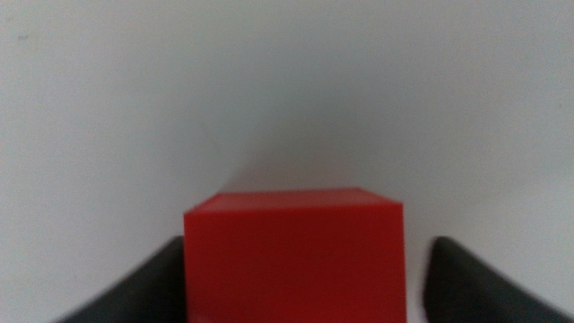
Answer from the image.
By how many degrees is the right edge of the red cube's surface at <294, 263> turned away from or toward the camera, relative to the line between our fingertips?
3 degrees away.
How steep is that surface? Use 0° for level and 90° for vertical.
0 degrees.
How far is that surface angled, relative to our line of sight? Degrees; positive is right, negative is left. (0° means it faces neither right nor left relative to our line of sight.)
4
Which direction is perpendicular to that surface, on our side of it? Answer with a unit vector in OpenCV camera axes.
x=0.05, y=0.02, z=-1.00
